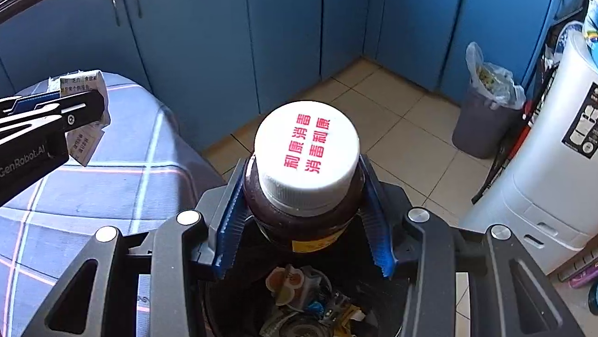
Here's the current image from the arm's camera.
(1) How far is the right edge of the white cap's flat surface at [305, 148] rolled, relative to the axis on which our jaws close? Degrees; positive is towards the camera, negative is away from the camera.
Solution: 0
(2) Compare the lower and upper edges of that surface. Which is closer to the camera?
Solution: lower
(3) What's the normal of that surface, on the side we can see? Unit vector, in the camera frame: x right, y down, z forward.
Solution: x=-0.01, y=-0.37, z=-0.93
